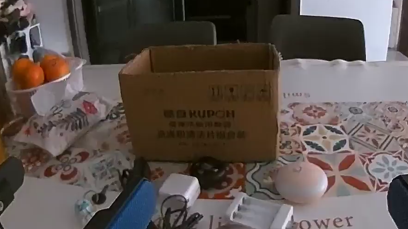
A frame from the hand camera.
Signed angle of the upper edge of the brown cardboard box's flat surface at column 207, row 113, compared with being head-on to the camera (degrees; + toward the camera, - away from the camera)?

30

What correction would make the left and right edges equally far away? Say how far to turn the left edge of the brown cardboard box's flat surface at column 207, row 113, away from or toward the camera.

turn it toward the camera by 12 deg

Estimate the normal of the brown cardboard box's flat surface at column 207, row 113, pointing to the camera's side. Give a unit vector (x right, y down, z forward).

x=-0.18, y=0.49, z=-0.85

